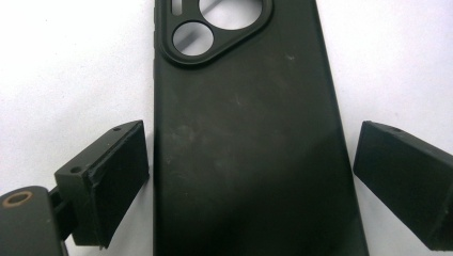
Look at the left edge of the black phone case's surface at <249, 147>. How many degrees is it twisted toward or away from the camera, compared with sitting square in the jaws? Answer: 0°
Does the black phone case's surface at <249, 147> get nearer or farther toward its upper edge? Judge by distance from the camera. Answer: farther
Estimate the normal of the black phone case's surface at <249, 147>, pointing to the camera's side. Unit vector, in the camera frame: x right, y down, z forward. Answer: (0.00, -0.24, -0.97)
